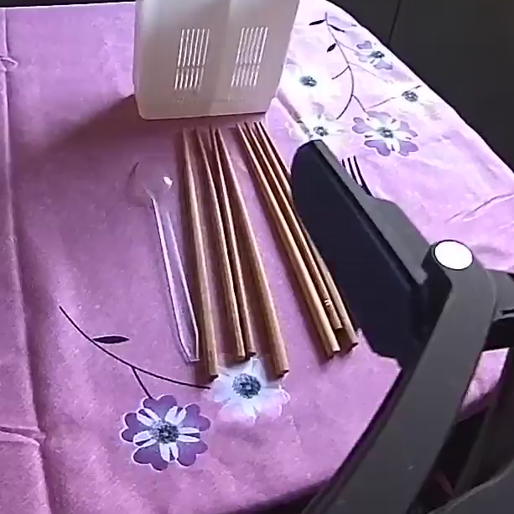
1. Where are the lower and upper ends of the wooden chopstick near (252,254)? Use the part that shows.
(284,378) and (214,129)
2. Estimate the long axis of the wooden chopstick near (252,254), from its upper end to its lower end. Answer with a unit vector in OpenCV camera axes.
(0.25, 0.80, -0.55)
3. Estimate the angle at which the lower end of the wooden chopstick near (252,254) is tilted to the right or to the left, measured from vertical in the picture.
right by 16 degrees
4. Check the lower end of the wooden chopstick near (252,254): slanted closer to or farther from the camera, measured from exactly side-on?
closer
